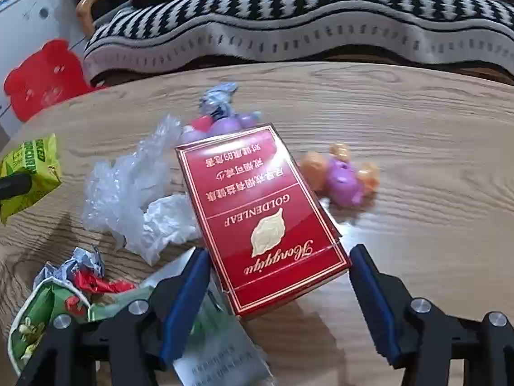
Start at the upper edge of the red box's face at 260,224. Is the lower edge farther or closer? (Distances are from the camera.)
Closer.
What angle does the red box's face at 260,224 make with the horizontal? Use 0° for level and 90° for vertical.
14 deg.
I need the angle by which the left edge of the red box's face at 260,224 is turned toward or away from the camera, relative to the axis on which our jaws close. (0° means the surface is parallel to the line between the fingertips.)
5 deg toward the camera.
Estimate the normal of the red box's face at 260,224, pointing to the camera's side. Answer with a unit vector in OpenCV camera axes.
x=0.03, y=-0.54, z=-0.84
